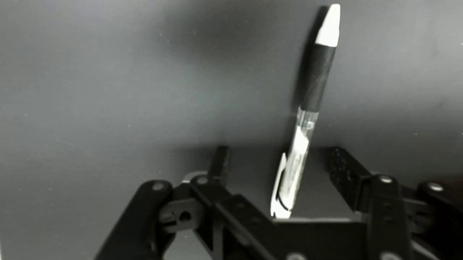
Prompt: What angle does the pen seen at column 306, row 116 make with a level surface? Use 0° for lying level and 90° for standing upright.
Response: 1°

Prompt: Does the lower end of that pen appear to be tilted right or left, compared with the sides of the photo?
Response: left

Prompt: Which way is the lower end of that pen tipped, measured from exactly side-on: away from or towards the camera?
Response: away

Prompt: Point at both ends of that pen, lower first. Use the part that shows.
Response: column 278, row 218 and column 338, row 4

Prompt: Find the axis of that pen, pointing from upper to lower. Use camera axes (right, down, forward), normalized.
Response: (-0.17, 0.93, 0.33)

